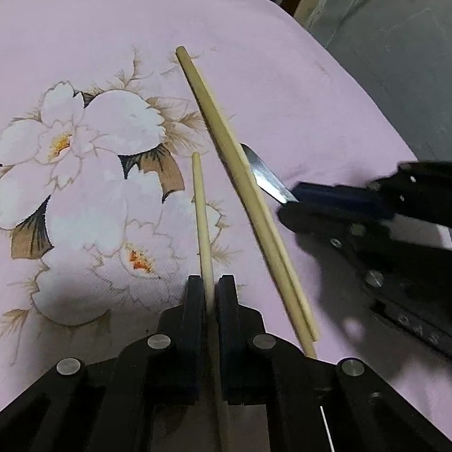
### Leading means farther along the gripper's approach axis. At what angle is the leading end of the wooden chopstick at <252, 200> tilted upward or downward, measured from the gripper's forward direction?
52 deg upward.

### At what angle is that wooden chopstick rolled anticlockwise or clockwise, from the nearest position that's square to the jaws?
23 deg anticlockwise.

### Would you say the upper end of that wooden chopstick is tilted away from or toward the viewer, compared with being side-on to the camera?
Away from the viewer.

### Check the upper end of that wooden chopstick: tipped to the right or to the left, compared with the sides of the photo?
To the left.

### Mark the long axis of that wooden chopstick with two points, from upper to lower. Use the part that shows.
<179, 47> and <315, 357>

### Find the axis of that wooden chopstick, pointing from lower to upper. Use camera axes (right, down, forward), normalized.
x=-0.34, y=-0.89, z=0.30

